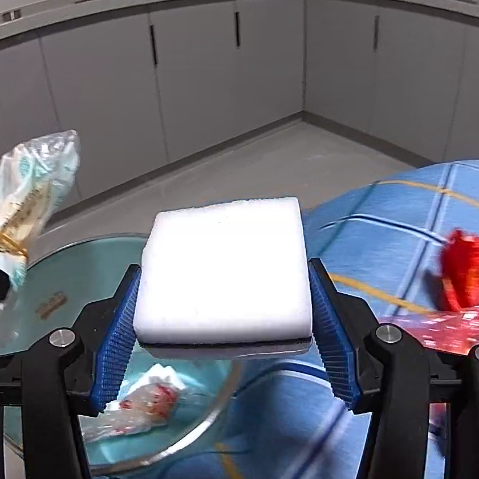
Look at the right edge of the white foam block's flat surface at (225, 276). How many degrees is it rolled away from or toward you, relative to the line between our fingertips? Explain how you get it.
Normal (right, down, forward): [-0.09, -0.62, -0.78]
Line between the fingertips: [1.00, 0.00, 0.06]
Result: 8 deg toward me.
